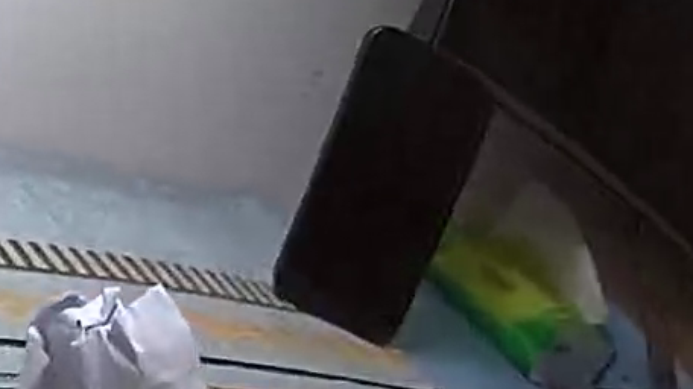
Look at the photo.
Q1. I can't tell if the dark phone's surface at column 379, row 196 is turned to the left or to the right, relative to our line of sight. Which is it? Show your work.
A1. Normal (right, down, forward): [0.30, 0.20, -0.93]
Result: Right

